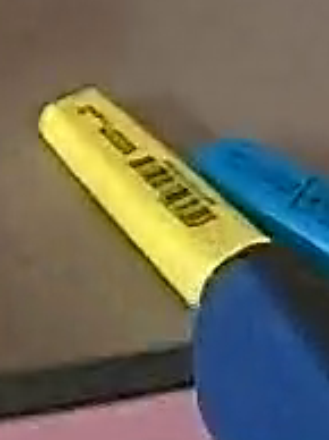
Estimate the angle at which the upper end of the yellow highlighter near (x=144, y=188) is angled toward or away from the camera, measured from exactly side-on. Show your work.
Ends: upper (x=57, y=96); lower (x=229, y=281)
Axis, lower to upper (right, down, forward): [-0.58, -0.61, 0.54]
Result: Away from the camera by 35 degrees
